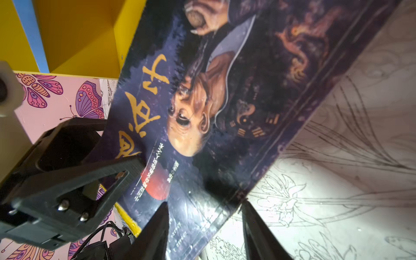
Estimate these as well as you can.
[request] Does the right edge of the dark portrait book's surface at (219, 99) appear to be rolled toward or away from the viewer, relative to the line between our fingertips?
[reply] toward the viewer
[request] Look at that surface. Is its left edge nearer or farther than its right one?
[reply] farther
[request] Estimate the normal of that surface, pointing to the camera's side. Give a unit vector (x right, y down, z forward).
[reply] [-0.50, 0.13, -0.85]
